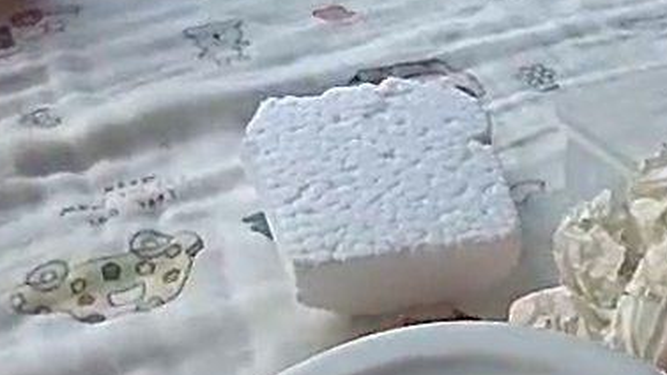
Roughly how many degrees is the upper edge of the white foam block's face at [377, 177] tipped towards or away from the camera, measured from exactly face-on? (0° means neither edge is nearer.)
away by 46°
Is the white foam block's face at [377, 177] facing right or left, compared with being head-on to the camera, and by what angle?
right by 5°
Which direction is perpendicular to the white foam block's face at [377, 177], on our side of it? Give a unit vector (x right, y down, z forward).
(0.03, -0.71, -0.70)
